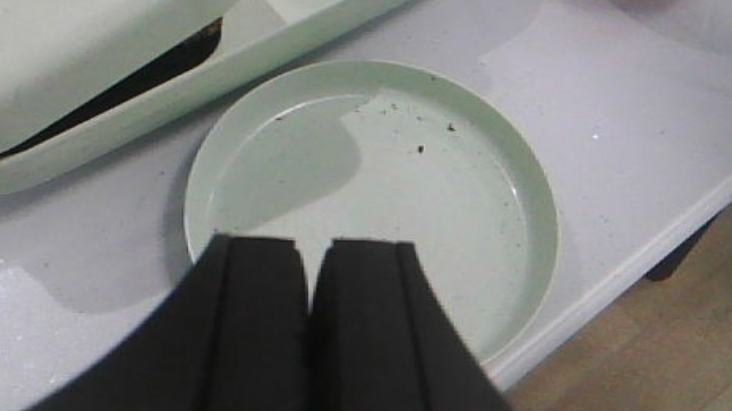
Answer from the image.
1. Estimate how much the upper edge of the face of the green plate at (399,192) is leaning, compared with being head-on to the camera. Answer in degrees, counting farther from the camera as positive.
31
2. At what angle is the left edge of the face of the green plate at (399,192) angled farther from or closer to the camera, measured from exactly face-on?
9 degrees closer.
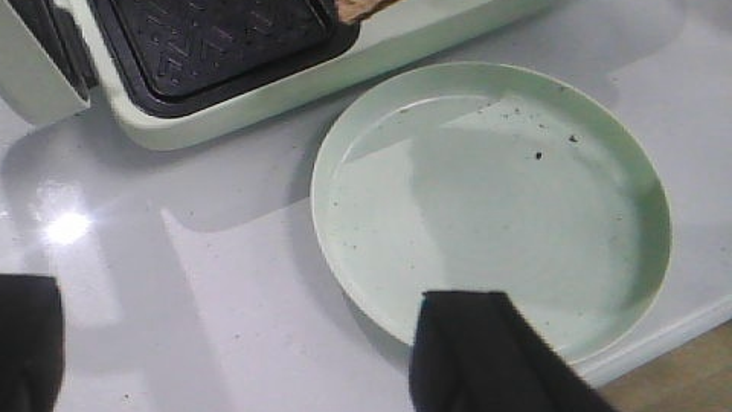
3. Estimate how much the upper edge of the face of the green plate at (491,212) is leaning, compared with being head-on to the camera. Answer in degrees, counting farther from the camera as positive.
28
